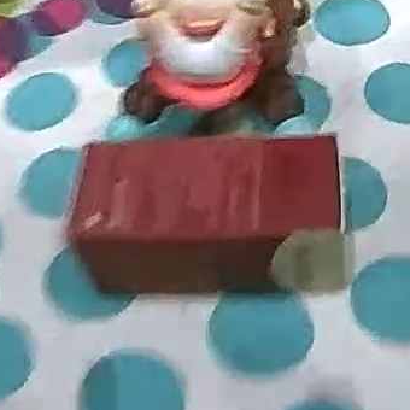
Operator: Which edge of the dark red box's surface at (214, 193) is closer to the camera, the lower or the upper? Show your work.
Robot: Normal (right, down, forward): [-0.14, -0.52, -0.85]
Result: lower
